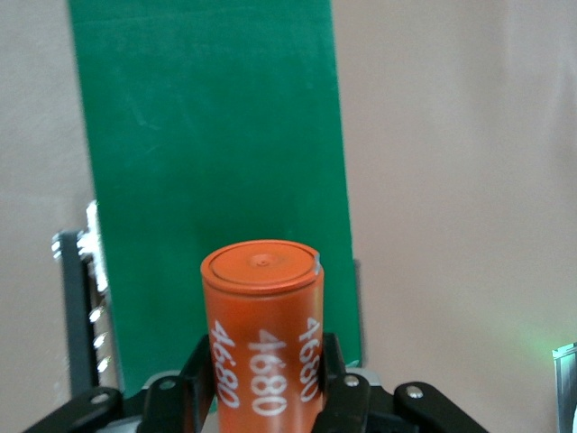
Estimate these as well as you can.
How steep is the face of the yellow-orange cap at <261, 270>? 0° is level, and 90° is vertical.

76 degrees

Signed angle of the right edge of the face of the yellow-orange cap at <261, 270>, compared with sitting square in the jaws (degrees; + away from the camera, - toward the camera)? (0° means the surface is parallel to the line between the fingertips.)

-1

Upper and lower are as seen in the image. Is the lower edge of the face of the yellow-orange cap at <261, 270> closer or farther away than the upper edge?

closer

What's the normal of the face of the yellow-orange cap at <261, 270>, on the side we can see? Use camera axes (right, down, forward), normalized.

(-0.03, -0.96, -0.29)

